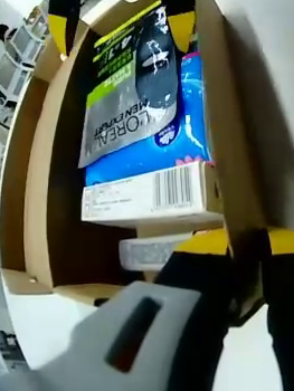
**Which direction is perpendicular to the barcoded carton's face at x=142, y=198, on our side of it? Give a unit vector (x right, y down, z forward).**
x=-0.67, y=-0.15, z=-0.73

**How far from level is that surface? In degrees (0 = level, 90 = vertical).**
1 deg

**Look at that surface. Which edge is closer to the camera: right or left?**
Right

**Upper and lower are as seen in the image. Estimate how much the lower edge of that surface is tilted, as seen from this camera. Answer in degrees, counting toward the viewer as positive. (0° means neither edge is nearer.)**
11

